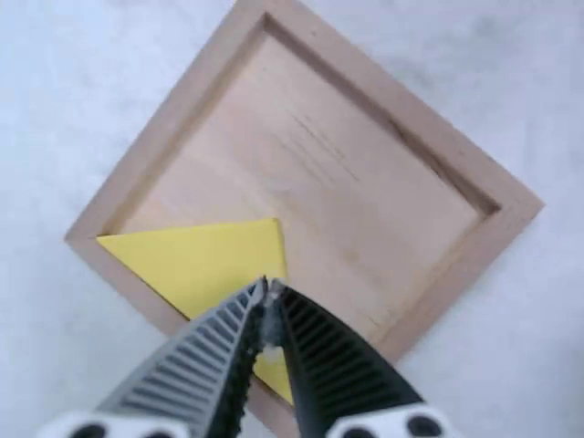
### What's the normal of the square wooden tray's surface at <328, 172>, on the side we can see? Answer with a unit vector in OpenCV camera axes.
[-0.07, 0.14, -0.99]

